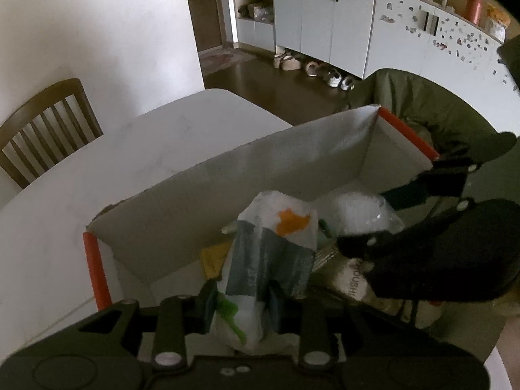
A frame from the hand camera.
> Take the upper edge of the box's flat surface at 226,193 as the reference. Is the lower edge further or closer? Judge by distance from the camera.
further
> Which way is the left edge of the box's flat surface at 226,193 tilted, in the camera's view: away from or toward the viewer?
toward the viewer
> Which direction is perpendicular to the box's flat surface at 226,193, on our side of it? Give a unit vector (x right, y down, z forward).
[0.50, 0.62, -0.61]
